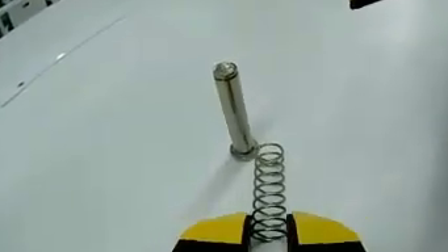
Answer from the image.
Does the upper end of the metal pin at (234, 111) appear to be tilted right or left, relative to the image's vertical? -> Left.
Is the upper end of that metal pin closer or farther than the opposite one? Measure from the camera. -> Closer.
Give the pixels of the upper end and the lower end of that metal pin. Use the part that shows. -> (222, 62) and (248, 159)
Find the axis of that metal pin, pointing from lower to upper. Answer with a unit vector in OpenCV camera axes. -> [-0.22, -0.69, -0.69]
